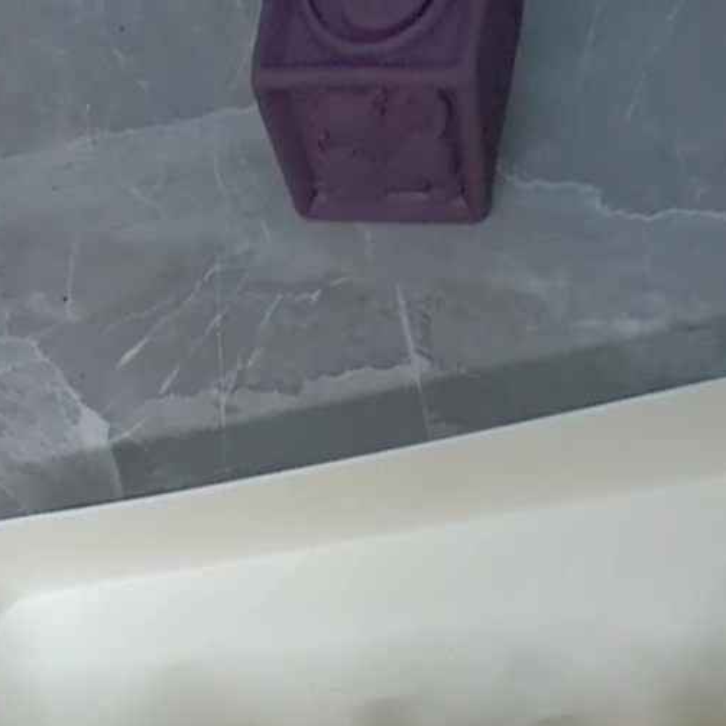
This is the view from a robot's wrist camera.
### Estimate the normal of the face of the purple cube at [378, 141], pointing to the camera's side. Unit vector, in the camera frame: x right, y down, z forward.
(-0.18, 0.90, -0.40)

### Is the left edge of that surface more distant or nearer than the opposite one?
More distant

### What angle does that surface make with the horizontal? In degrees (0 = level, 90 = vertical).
87 degrees

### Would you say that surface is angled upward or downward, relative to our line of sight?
Down

